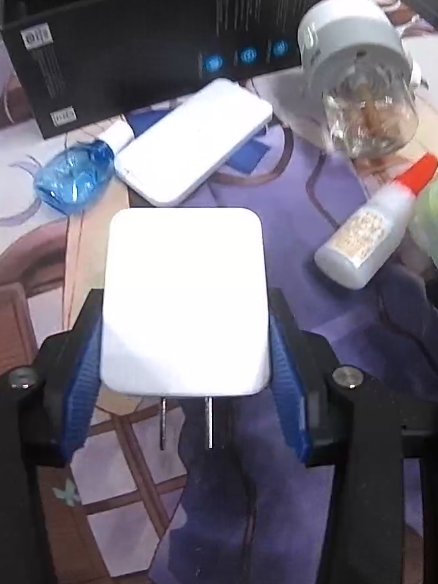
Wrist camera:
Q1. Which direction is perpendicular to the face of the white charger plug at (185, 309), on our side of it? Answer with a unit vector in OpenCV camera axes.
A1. [0.08, -0.25, -0.96]

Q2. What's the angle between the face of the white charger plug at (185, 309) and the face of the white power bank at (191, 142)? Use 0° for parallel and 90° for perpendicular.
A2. 6 degrees

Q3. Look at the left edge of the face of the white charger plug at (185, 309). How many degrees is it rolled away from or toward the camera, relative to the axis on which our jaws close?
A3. 1 degree away

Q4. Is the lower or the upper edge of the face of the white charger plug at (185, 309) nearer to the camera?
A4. Lower

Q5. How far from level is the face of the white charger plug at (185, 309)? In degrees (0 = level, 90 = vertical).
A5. 8 degrees

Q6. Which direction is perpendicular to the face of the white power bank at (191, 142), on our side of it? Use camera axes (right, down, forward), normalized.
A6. [0.05, -0.35, -0.94]

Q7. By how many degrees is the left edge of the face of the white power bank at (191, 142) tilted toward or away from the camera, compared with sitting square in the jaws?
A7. 2 degrees away

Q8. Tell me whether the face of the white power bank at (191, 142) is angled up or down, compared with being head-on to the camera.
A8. Up

